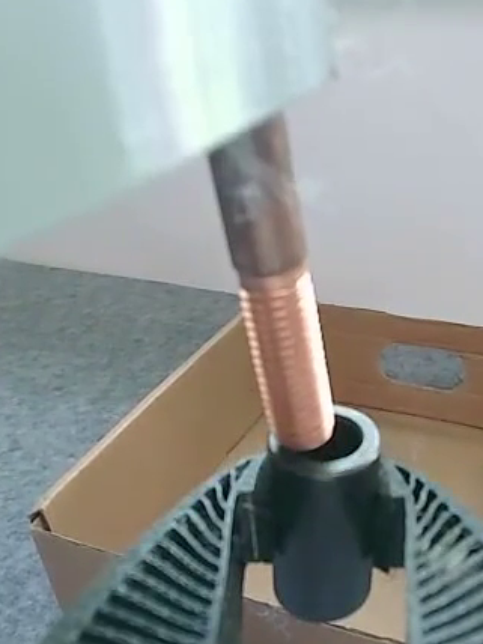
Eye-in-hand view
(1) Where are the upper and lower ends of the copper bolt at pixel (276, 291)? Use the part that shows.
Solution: (242, 122) and (307, 449)
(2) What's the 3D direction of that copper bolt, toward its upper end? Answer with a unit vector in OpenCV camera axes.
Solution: [-0.20, -0.88, -0.43]
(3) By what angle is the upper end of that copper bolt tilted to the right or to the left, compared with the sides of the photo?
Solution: 11° to the left
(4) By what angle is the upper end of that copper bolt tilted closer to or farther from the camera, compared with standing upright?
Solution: 0°
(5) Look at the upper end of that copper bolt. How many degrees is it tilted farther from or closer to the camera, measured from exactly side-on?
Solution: 25° closer to the camera
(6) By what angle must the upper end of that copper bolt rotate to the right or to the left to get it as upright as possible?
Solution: turn it 4° to the right
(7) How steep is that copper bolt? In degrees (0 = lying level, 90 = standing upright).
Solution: 86°
